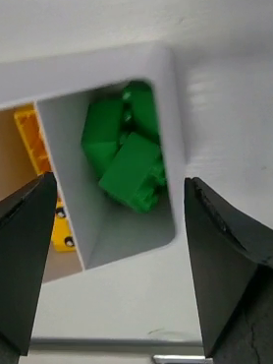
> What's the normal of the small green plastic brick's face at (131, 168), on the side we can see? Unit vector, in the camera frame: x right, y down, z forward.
(-0.17, -0.19, -0.97)
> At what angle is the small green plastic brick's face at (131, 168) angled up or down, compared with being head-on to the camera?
13 degrees up
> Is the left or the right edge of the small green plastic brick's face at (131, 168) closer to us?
right
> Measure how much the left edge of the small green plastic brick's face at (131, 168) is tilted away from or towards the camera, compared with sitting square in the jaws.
10 degrees away
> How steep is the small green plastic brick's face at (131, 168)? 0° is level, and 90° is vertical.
43 degrees
